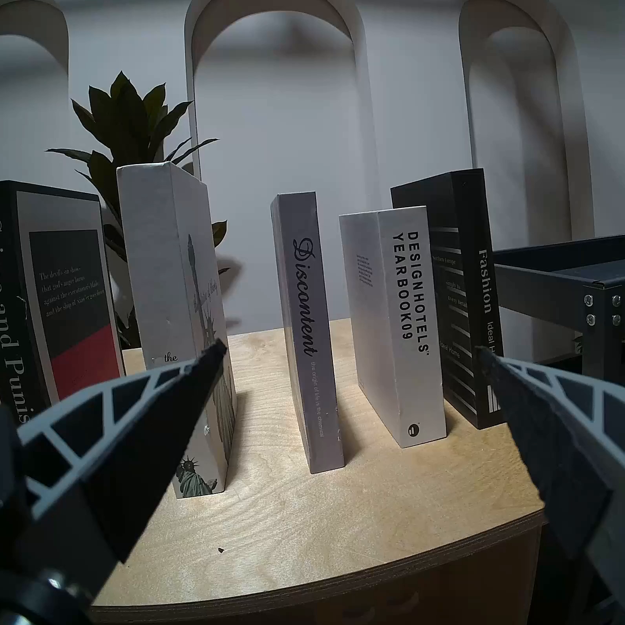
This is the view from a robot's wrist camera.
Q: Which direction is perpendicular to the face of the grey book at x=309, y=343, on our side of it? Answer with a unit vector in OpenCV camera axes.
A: x=0.09, y=0.23, z=-0.97
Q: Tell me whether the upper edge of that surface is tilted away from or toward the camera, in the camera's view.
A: toward
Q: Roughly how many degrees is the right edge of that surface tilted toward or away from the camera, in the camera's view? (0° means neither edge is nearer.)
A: away by 5 deg
